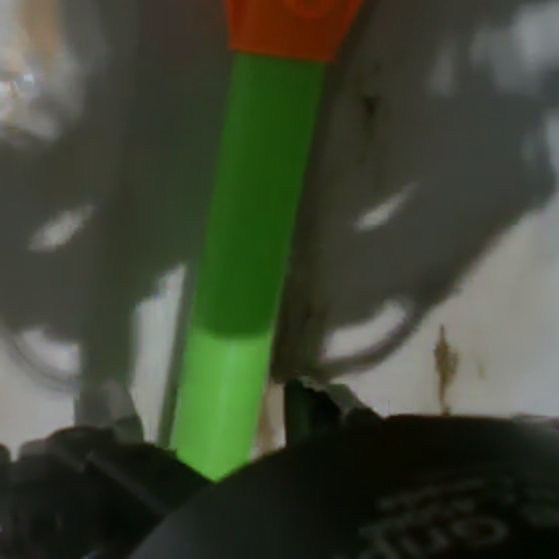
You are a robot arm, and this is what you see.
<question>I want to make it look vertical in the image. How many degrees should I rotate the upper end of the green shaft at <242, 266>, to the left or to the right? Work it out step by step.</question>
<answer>Ends: upper <281, 58>; lower <204, 476>
Result: turn it to the left by 11°</answer>
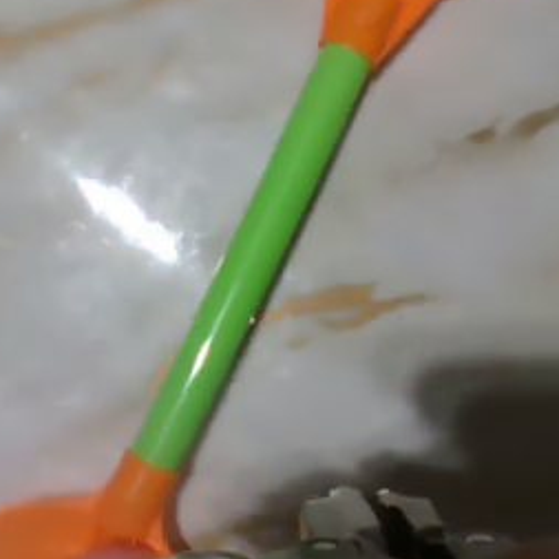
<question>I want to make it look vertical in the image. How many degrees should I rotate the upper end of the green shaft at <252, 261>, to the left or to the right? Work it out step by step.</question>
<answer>Ends: upper <353, 50>; lower <154, 465>
Result: turn it to the left by 26°</answer>
